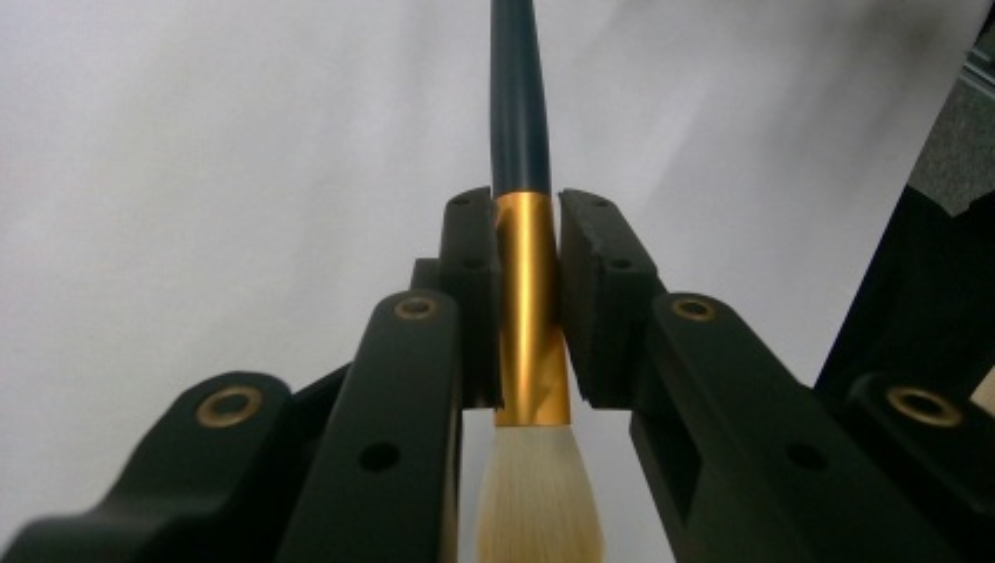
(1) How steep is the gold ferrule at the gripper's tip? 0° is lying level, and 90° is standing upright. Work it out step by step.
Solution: Ends: upper x=524, y=192; lower x=538, y=424
Axis, lower to upper (right, down, forward): x=-0.04, y=-0.96, z=0.28
Up: x=0.13, y=-0.19, z=-0.97
Result: 6 degrees
